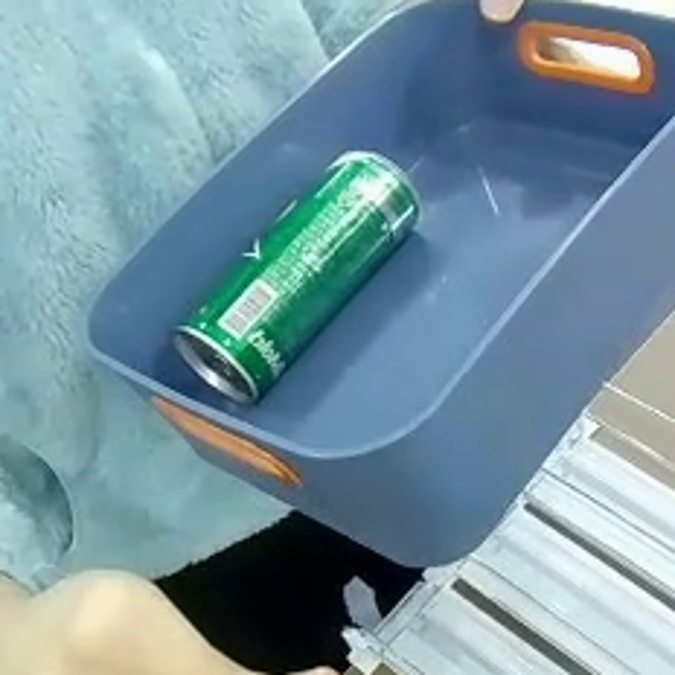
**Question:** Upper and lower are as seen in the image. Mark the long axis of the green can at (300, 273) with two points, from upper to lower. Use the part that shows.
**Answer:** (400, 169) and (204, 380)

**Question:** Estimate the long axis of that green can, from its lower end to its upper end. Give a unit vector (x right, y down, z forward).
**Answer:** [0.61, -0.71, 0.35]

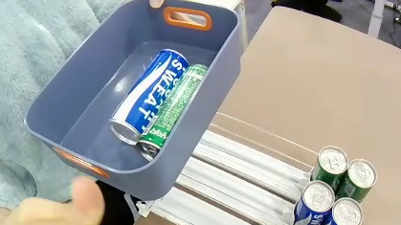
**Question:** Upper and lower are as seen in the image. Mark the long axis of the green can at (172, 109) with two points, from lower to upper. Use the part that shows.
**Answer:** (142, 156) and (202, 64)

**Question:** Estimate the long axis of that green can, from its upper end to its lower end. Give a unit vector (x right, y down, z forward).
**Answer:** [-0.45, 0.74, -0.50]

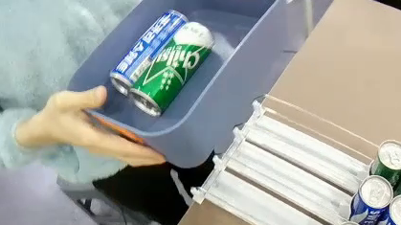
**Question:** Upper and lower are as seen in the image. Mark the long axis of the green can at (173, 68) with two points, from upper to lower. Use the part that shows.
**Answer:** (205, 27) and (142, 110)

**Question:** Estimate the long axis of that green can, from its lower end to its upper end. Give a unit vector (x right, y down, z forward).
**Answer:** [0.53, -0.78, 0.32]

